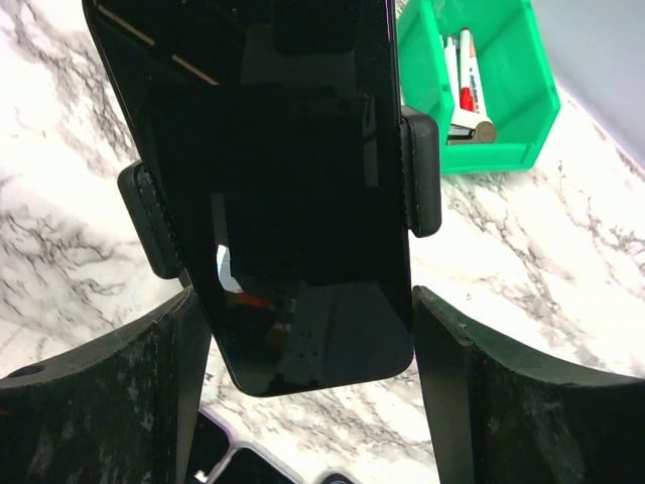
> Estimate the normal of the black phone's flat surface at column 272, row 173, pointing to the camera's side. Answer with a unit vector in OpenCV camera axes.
(0.10, 0.49, -0.87)
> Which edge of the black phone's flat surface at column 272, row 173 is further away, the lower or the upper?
The lower edge.
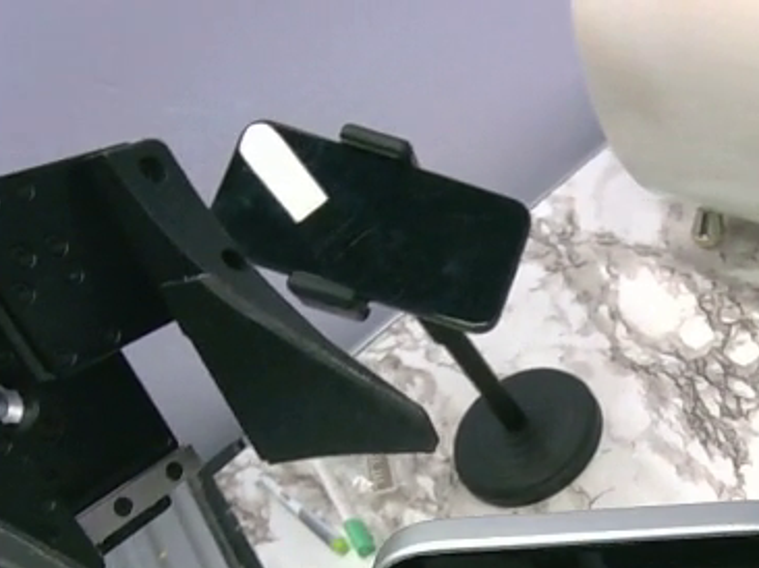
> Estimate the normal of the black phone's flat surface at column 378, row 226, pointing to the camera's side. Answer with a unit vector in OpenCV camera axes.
(-0.20, -0.38, -0.90)
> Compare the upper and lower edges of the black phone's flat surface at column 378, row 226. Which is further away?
The upper edge.
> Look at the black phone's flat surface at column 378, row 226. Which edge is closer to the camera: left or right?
The right edge.
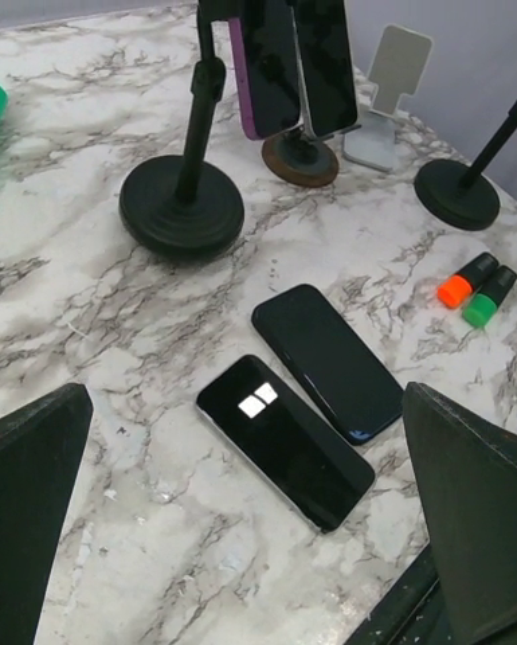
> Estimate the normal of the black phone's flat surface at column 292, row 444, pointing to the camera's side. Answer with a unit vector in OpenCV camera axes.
(0.23, -0.52, -0.82)
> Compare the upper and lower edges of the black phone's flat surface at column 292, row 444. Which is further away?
The upper edge.
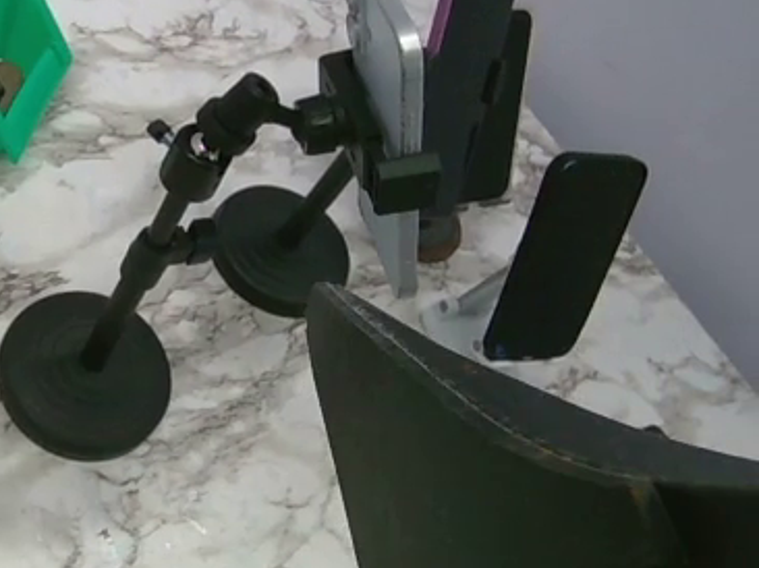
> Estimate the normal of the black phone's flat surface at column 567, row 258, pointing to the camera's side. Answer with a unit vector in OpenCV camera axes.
(0.51, 0.49, -0.71)
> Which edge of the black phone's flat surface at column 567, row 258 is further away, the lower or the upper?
The lower edge.
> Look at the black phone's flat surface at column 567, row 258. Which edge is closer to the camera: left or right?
The left edge.
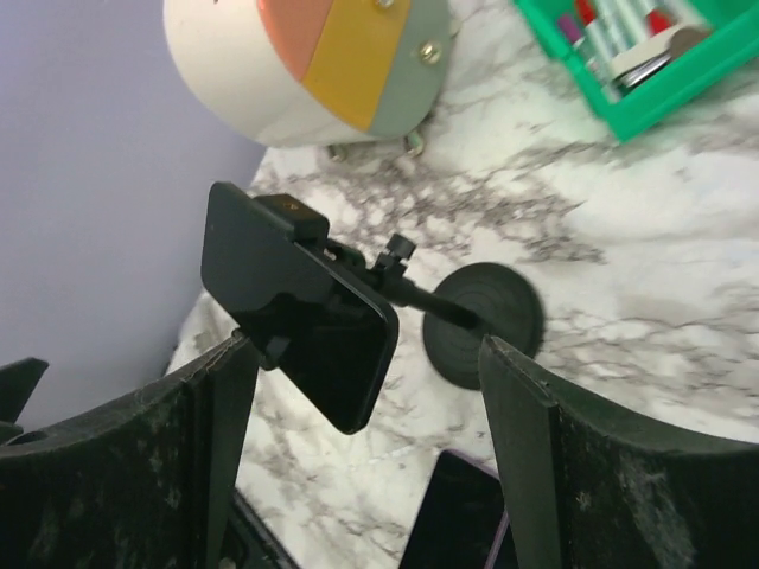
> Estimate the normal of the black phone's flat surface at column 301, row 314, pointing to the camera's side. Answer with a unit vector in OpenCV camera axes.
(-0.68, 0.18, -0.71)
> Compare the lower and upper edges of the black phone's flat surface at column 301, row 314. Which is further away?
The lower edge.
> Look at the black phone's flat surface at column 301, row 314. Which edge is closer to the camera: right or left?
The right edge.
